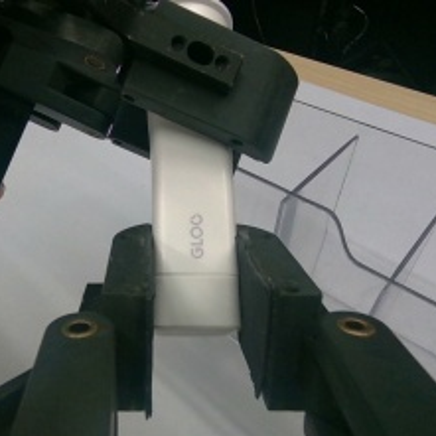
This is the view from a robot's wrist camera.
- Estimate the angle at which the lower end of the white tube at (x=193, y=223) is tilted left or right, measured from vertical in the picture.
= Right by 3 degrees
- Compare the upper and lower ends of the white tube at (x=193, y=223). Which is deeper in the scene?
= The upper end
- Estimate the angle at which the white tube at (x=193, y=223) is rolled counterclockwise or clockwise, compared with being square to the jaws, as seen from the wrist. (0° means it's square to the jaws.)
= Counterclockwise by 2 degrees
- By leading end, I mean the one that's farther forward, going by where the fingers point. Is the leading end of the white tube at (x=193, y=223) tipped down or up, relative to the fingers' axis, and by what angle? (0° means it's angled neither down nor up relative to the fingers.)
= Up by 59 degrees
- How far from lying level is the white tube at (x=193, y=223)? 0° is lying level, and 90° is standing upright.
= 32 degrees
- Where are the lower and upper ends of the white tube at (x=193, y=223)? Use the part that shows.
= (x=198, y=334) and (x=188, y=111)
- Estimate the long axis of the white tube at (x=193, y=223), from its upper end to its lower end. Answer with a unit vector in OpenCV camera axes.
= (0.06, 0.96, -0.27)
